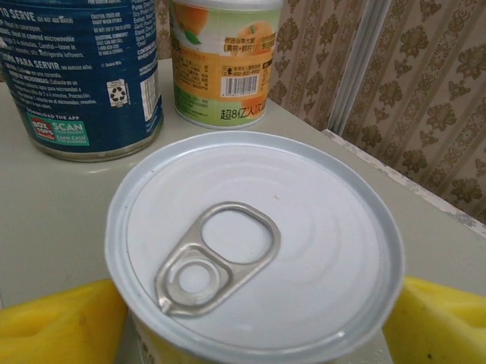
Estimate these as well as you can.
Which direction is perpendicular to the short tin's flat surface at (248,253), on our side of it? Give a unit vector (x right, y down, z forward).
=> (0.08, -0.71, -0.70)
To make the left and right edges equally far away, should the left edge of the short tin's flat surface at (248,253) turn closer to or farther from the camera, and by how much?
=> turn it farther from the camera by 7°
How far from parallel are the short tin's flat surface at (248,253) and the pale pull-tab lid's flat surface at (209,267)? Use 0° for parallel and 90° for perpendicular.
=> 3°
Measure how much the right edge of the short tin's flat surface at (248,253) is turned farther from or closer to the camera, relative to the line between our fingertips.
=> farther by 6°
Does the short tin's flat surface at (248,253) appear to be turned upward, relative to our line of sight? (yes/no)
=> yes
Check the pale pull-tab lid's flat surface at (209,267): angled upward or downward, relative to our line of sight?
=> up
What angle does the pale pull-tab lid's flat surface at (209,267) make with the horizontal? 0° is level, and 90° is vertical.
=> 2°
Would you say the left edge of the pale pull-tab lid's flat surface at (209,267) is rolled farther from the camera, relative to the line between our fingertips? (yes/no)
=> no
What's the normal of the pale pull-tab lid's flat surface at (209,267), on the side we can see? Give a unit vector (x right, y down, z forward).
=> (0.13, -0.73, -0.67)
